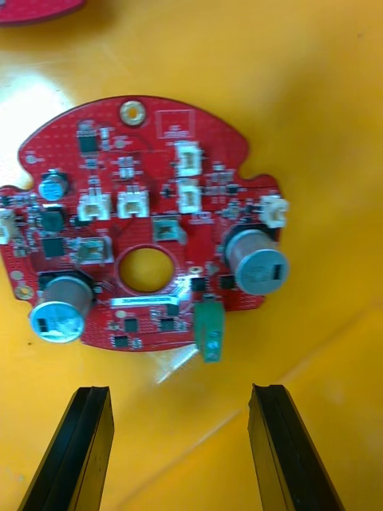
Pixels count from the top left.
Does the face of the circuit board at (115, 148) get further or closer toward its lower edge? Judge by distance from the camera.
Further
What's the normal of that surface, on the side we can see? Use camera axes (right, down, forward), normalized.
(0.12, 0.47, -0.87)
